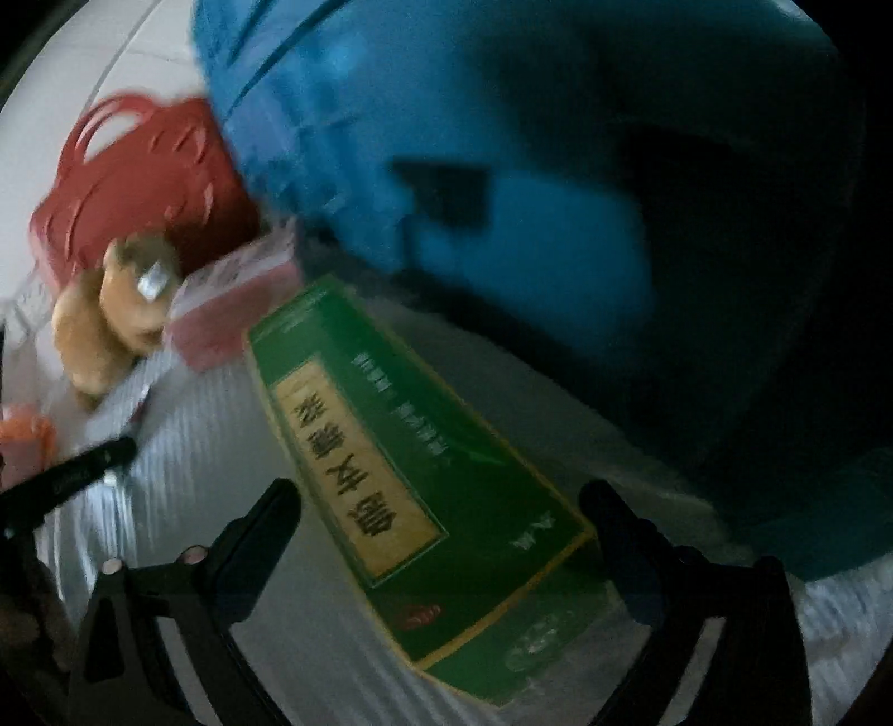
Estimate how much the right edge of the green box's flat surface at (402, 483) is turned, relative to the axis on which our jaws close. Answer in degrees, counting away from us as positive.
-11

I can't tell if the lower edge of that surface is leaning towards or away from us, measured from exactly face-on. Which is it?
towards

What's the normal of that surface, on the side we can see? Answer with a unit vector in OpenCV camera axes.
[-0.18, -0.64, -0.75]

